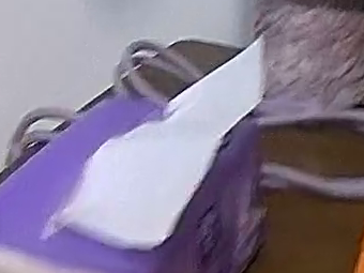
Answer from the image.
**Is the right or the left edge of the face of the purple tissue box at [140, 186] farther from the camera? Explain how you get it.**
Normal (right, down, forward): [-0.42, -0.78, -0.46]
Result: The left edge

